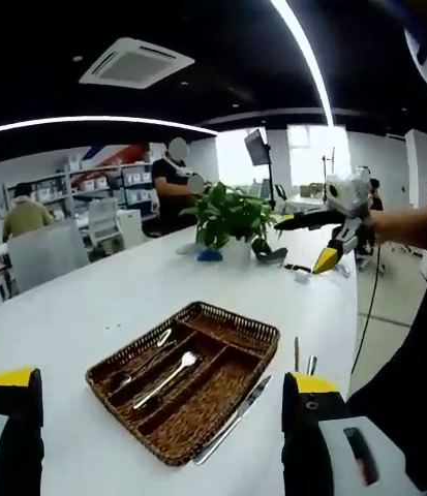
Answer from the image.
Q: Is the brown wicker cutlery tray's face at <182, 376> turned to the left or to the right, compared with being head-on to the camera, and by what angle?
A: left by 5 degrees
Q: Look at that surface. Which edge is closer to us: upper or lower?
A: lower
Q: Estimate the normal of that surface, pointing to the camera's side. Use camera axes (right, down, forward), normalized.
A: x=-0.03, y=-0.94, z=-0.33
